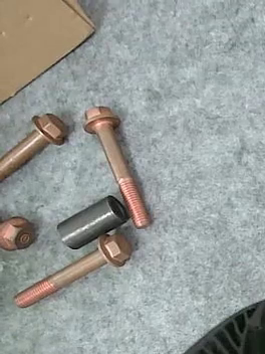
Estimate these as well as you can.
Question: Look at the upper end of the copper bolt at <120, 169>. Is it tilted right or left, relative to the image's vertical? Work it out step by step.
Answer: Ends: upper <94, 107>; lower <145, 227>
Result: left

